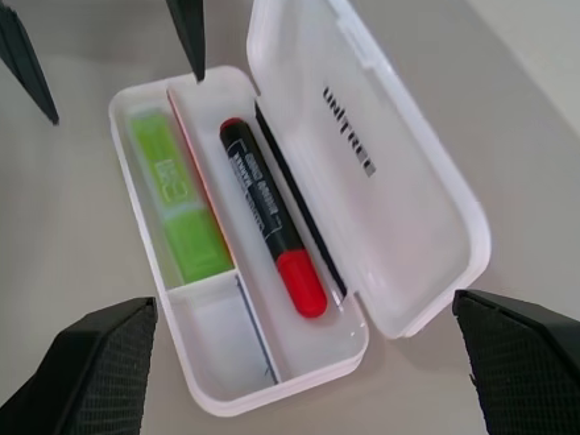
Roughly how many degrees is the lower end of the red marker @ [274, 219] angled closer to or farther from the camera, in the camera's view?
closer by 29°
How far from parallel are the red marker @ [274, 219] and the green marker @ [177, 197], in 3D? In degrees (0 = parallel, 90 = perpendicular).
3°
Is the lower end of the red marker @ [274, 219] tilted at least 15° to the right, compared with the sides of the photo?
yes
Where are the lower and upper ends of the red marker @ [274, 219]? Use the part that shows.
[319, 316] and [228, 120]
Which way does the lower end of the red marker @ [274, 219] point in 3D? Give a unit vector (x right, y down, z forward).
x=0.39, y=0.81, z=-0.45
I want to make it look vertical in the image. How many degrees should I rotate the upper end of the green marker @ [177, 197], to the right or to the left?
turn it right by 22°
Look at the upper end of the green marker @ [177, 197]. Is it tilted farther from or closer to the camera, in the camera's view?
farther
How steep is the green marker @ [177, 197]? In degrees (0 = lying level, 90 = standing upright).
0°
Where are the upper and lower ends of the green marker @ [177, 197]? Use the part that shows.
[143, 113] and [209, 277]
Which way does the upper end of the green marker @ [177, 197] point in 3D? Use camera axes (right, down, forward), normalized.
x=-0.40, y=-0.78, z=0.49
